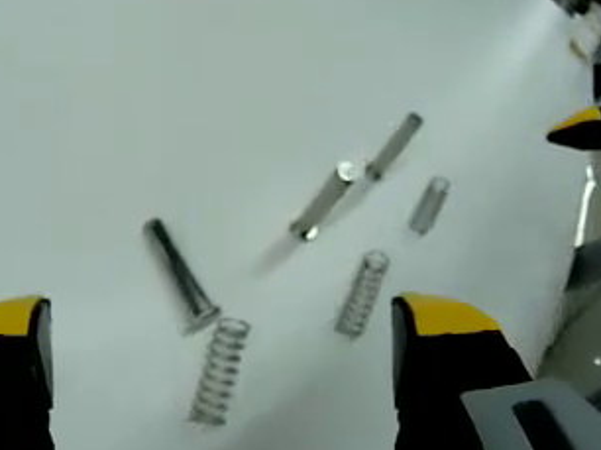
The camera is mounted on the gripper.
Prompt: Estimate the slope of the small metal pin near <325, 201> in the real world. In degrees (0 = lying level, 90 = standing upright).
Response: 89 degrees

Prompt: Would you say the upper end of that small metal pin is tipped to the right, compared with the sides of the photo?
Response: yes

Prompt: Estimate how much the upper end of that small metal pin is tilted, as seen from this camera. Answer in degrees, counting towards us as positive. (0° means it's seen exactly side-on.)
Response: 47

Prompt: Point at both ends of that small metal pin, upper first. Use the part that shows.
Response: <353, 164> and <296, 237>

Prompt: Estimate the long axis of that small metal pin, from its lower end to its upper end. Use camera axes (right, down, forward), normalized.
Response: x=0.39, y=-0.50, z=-0.77

